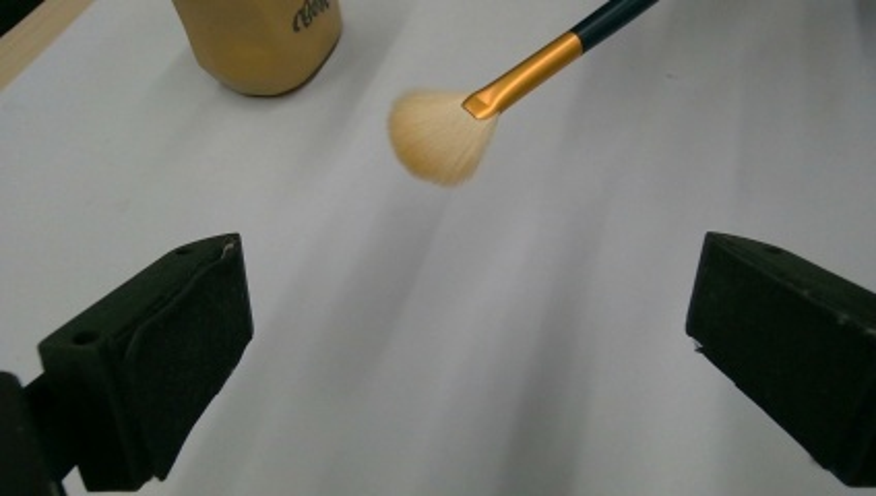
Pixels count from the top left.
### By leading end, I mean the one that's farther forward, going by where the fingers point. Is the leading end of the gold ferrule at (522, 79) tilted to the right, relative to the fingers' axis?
yep

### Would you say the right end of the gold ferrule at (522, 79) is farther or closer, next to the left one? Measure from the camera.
farther

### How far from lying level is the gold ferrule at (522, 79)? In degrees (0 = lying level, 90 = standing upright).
4 deg

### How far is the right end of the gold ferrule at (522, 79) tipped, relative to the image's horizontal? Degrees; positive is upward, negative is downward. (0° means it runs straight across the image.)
35

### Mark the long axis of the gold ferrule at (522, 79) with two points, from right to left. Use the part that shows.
(579, 39) and (469, 116)

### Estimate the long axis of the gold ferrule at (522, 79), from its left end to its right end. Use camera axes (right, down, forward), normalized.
[0.79, -0.59, 0.17]

